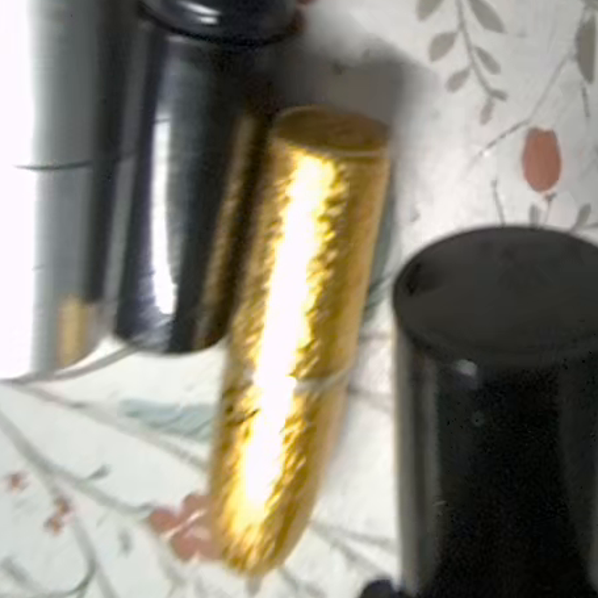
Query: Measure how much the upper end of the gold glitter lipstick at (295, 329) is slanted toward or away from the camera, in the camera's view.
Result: Toward by 33°
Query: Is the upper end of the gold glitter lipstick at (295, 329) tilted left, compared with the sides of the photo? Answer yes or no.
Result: No
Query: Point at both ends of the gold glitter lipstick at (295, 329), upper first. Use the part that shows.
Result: (340, 110) and (245, 574)
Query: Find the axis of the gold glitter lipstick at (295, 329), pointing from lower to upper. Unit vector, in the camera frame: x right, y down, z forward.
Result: (0.17, -0.85, -0.50)
